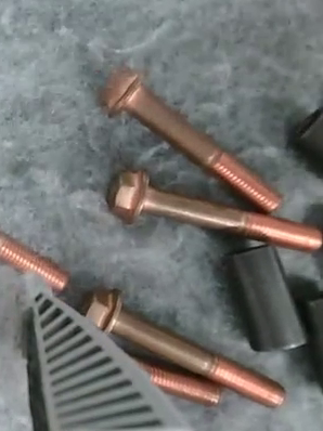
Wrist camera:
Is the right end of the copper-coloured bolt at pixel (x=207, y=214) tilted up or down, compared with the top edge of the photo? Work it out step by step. Ends: right (x=321, y=243); left (x=109, y=189)
Result: Down.
